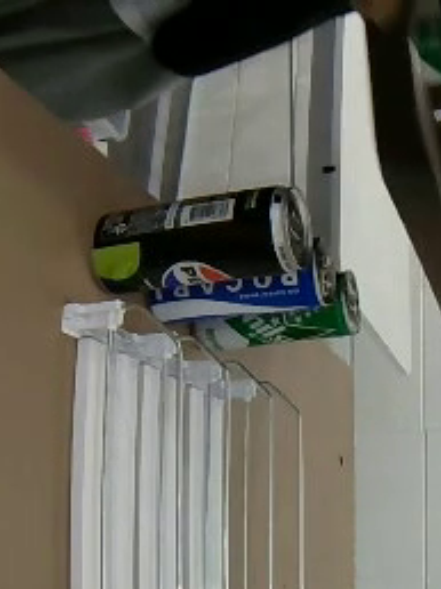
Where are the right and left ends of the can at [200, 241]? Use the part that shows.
[309, 226] and [93, 261]

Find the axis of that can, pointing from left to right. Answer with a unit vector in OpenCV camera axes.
(0.92, -0.11, -0.37)

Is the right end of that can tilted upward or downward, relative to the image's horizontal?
Up.

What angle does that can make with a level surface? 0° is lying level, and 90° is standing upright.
88°.

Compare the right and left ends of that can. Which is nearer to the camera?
Right.

